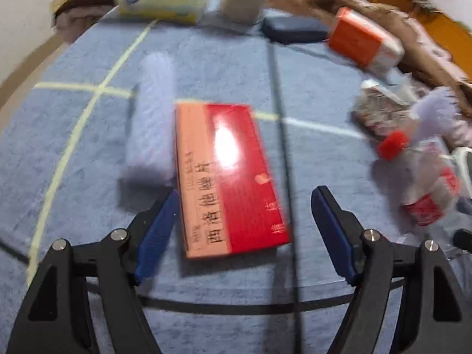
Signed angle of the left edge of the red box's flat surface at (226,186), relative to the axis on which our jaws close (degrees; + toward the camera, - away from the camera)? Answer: 15
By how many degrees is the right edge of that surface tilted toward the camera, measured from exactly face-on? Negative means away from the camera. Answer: -12
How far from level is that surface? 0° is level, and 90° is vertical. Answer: 2 degrees
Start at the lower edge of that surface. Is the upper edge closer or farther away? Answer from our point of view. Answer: farther away
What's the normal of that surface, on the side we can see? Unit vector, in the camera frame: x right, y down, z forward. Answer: [0.23, -0.43, -0.87]
